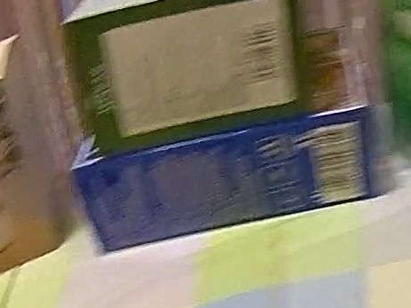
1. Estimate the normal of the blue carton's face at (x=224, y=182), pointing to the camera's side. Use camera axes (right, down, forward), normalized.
[-0.09, 0.46, -0.89]
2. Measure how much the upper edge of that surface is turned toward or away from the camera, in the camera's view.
Toward by 30 deg.
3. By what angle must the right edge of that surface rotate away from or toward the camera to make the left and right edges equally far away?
Turn it away from the camera by 4 deg.
